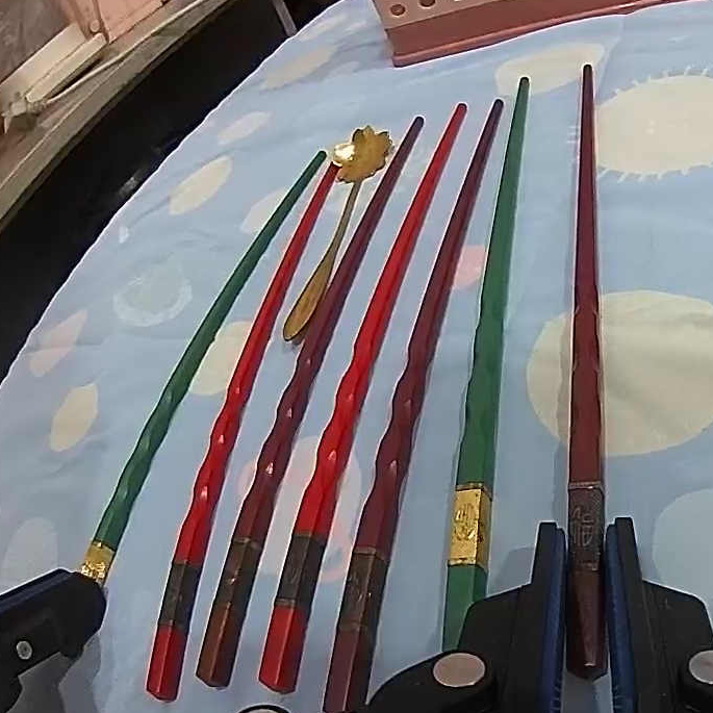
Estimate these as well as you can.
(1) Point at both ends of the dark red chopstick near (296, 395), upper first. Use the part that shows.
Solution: (421, 118) and (210, 685)
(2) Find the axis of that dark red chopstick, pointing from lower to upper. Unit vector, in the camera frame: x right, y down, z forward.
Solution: (0.29, -0.79, 0.54)
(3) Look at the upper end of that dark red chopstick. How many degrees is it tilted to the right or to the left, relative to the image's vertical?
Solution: Right by 20°.
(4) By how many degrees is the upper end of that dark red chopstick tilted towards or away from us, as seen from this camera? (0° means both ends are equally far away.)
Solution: Away by 35°.
